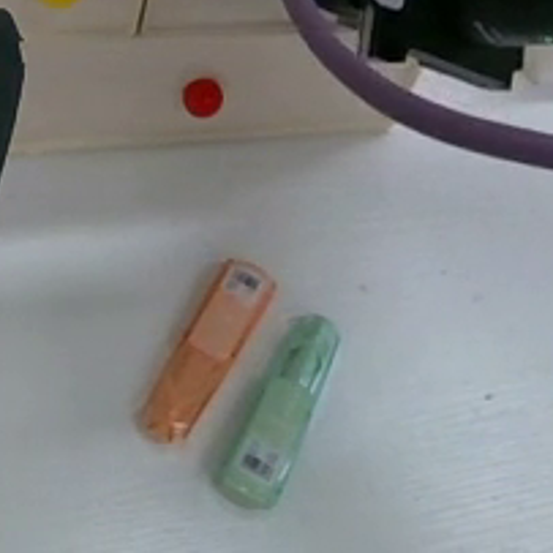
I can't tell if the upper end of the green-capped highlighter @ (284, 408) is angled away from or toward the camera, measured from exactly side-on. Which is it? away from the camera
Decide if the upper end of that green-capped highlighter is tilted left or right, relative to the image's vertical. right
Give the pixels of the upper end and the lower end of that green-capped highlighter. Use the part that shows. (322, 317) and (244, 506)
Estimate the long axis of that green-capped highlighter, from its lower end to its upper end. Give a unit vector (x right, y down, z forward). x=0.35, y=-0.72, z=0.60
